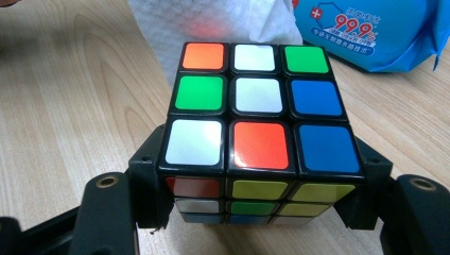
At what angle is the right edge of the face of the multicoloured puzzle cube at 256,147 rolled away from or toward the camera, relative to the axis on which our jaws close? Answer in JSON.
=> {"direction": "none", "degrees": 0}
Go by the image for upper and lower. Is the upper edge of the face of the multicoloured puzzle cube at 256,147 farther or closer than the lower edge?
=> farther
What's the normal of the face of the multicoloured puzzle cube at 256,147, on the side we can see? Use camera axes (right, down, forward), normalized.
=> x=0.01, y=-0.56, z=-0.83
